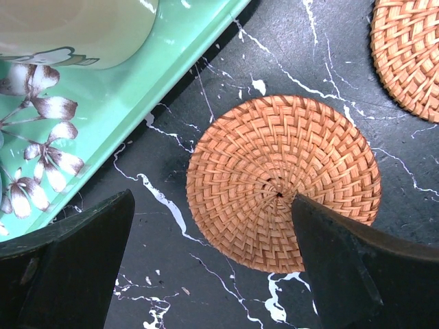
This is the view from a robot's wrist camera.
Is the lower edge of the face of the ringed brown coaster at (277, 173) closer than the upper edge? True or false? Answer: false
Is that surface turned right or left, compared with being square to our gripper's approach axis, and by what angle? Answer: left by 13 degrees
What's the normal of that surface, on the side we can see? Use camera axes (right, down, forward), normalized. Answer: [-0.18, 0.24, -0.95]
